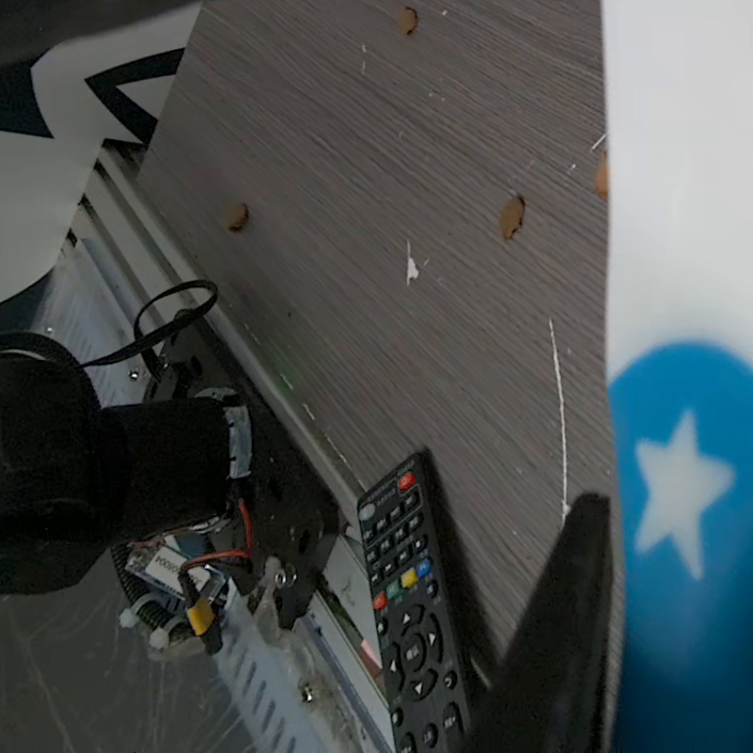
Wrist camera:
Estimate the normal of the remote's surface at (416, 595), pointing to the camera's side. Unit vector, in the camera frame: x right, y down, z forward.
x=-0.79, y=-0.11, z=-0.61
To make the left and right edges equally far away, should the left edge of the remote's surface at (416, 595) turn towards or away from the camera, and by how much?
turn it towards the camera by 49°
